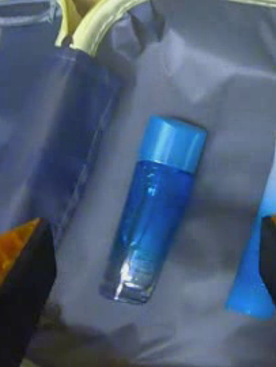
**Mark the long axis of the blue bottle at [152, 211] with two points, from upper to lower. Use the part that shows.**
[180, 119] and [121, 302]

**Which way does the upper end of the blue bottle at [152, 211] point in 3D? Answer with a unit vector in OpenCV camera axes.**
(0.27, -0.96, -0.04)

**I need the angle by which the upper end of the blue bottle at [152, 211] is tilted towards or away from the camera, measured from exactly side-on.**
7 deg towards.

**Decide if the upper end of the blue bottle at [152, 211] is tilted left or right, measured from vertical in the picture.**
Right.

